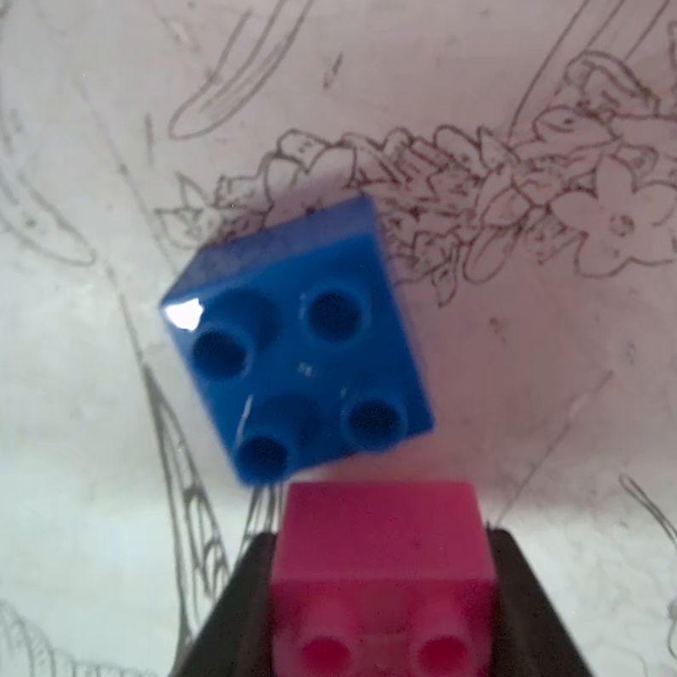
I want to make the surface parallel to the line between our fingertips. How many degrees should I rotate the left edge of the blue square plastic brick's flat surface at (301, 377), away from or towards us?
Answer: Turn it away from us by 5°
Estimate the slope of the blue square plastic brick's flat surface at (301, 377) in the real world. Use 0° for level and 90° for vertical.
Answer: 3°
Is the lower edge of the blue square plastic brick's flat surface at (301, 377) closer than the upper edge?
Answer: No
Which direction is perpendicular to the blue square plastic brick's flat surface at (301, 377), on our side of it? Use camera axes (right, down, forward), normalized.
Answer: [0.01, 0.47, -0.88]
